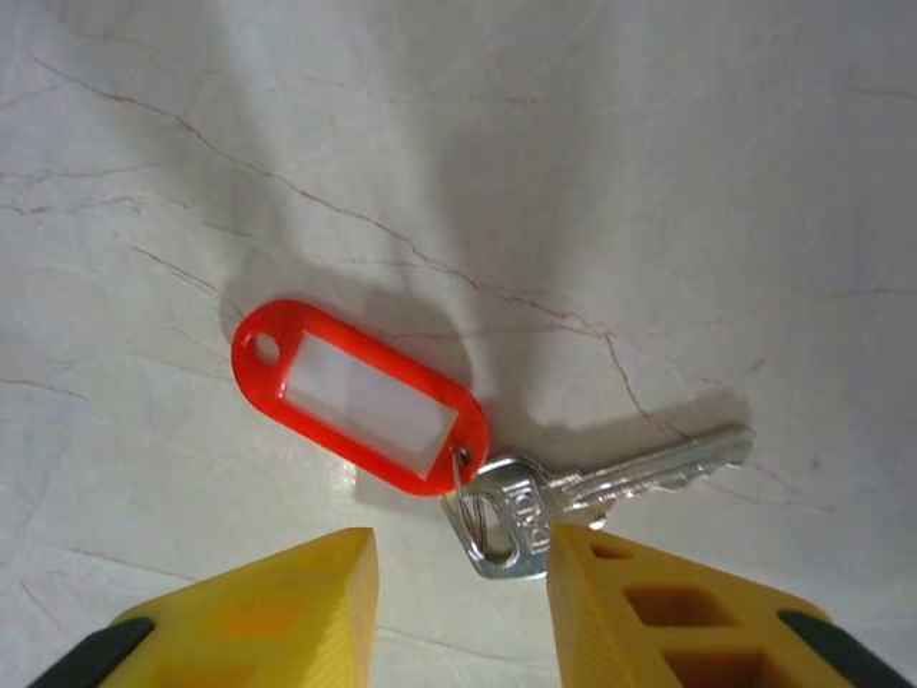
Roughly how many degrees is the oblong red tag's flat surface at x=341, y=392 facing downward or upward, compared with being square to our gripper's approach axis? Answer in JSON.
{"direction": "up", "degrees": 10}
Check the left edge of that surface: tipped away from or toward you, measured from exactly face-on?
Away
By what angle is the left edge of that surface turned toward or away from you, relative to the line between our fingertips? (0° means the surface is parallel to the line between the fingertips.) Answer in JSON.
{"direction": "away", "degrees": 7}
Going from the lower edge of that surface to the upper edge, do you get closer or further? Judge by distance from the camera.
Closer
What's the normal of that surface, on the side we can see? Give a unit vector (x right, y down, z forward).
x=-0.12, y=0.27, z=-0.96
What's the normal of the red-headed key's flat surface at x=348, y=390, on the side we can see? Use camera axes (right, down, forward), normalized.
x=-0.13, y=0.27, z=-0.96
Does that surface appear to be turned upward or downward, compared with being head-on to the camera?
Down
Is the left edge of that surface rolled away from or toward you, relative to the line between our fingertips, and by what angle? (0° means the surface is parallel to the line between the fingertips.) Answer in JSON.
{"direction": "away", "degrees": 7}
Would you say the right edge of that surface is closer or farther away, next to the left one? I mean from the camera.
Closer
